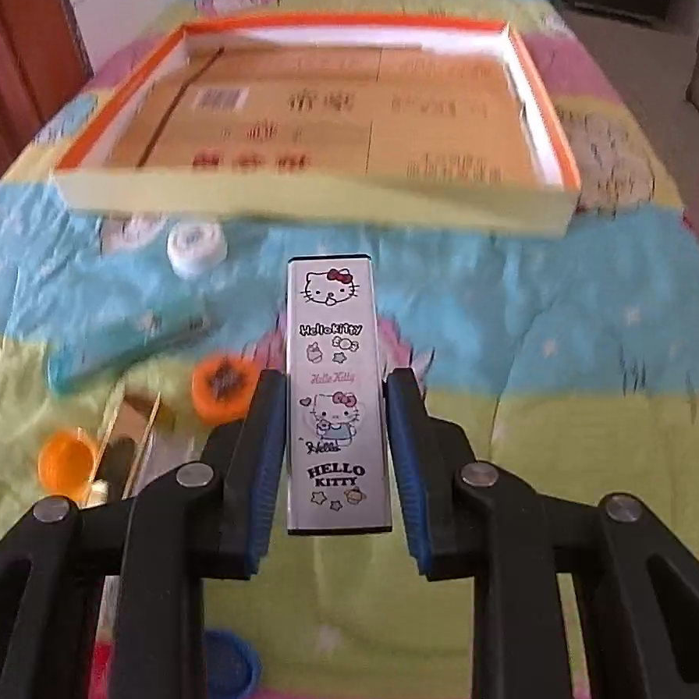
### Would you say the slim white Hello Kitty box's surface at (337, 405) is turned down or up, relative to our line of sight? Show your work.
Normal (right, down, forward): x=-0.09, y=-0.45, z=-0.89
Result: Up

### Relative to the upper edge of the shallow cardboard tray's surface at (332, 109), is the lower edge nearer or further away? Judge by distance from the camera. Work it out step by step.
Normal (right, down, forward): x=-0.03, y=-0.49, z=-0.87
Result: Nearer

